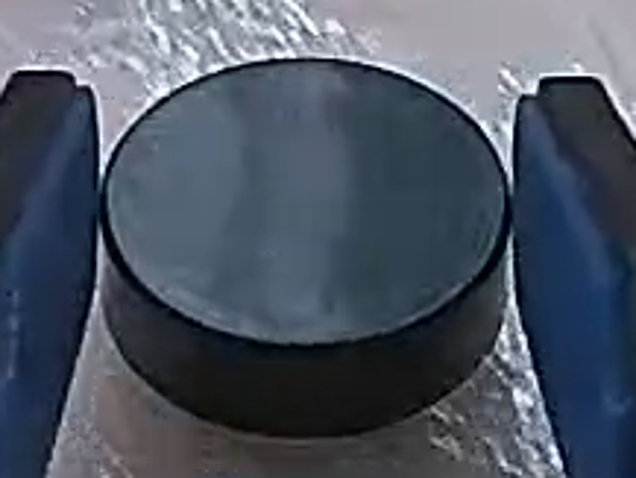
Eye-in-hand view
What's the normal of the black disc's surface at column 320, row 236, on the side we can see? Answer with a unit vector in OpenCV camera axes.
(0.04, -0.64, -0.77)

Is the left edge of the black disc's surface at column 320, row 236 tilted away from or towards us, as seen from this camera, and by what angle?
Towards by 3°.

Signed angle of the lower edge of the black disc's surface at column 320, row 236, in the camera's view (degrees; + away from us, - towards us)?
-40

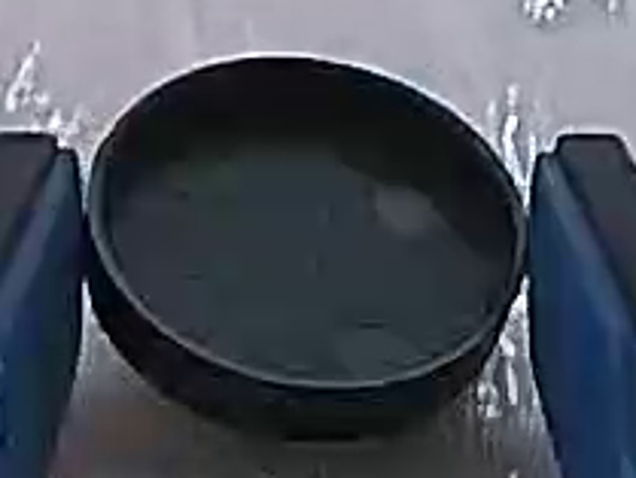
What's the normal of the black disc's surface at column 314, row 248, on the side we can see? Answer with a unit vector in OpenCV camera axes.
(0.11, -0.50, -0.86)

